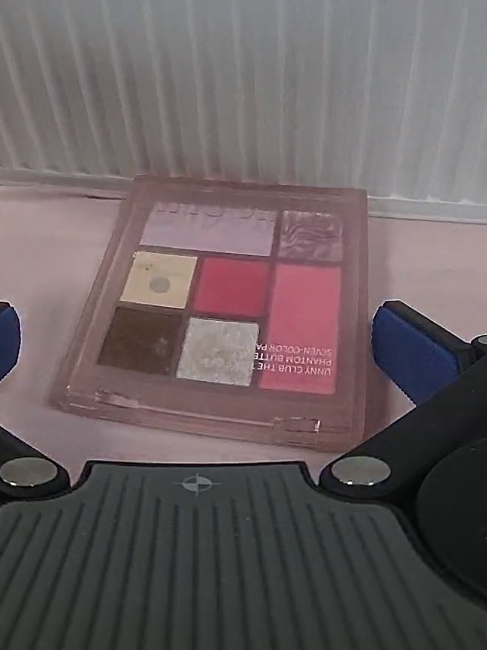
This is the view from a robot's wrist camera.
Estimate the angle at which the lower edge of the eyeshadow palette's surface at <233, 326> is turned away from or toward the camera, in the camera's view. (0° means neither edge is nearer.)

toward by 31 degrees

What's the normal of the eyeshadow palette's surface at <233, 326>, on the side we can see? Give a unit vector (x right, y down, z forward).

x=-0.04, y=-0.52, z=-0.85

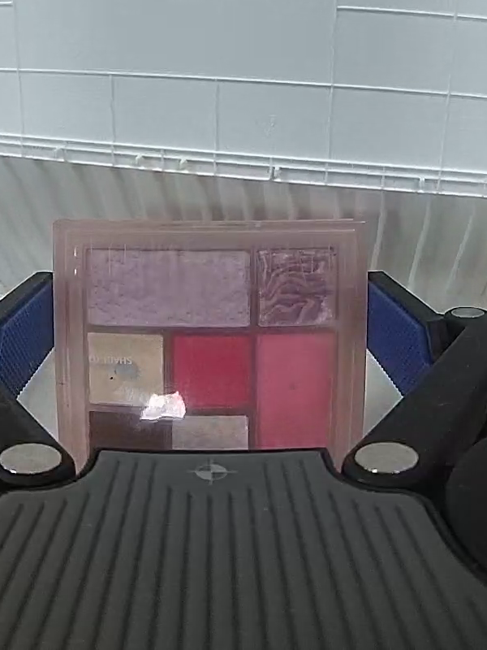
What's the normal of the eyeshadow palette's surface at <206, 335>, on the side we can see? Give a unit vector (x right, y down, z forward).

x=0.03, y=-0.01, z=-1.00

